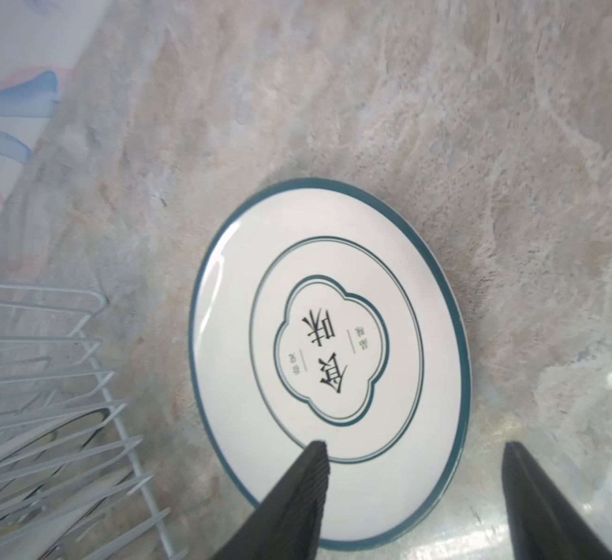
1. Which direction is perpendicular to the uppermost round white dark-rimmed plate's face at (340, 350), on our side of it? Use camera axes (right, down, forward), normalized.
[-0.66, 0.00, -0.75]
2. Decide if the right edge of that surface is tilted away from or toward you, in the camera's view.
Toward
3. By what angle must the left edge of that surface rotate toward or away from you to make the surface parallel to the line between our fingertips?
Turn it toward me by 23 degrees
